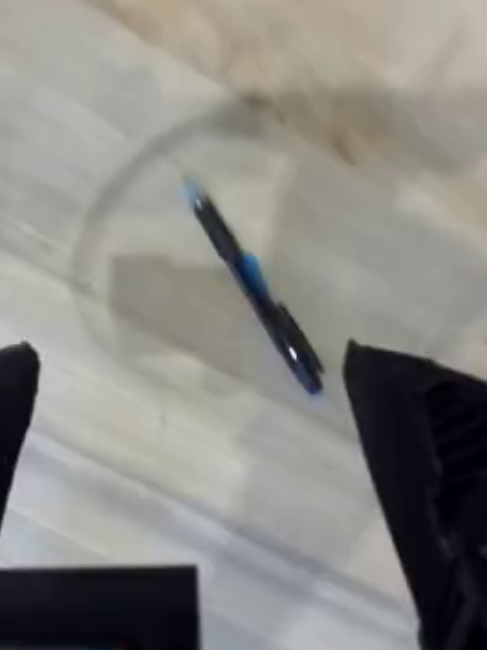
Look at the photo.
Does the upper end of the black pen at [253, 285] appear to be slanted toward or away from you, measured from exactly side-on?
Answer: toward
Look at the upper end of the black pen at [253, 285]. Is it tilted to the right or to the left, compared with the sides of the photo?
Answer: left
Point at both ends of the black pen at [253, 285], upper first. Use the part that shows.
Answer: [186, 181] and [321, 390]
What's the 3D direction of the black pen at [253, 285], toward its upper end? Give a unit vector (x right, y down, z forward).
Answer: x=-0.53, y=-0.81, z=-0.24
